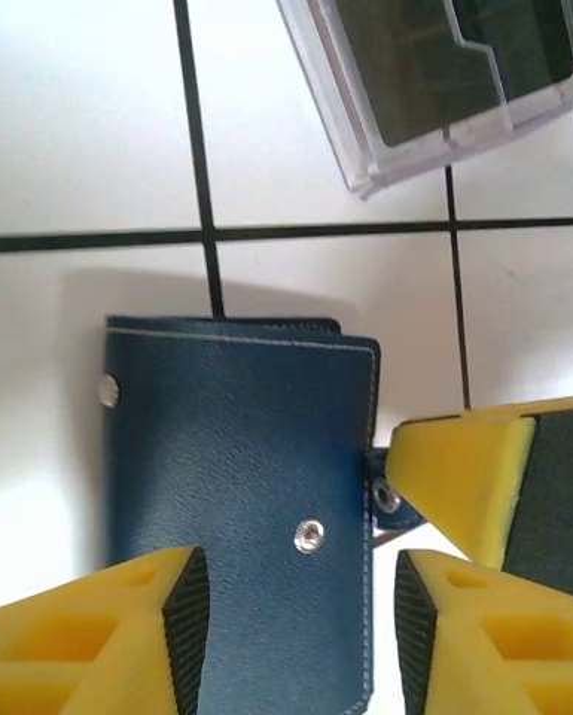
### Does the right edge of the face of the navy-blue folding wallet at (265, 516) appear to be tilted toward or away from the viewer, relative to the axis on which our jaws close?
Away.

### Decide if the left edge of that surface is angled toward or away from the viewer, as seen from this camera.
Toward.

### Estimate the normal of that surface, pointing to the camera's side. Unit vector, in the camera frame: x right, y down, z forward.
[0.53, 0.04, -0.84]

